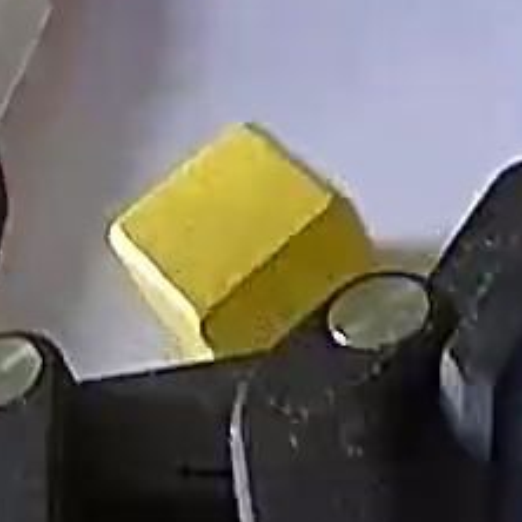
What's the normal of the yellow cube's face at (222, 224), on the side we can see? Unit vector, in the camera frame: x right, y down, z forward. (-0.40, -0.59, -0.70)
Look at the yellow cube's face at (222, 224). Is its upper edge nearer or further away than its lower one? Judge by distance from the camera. further away
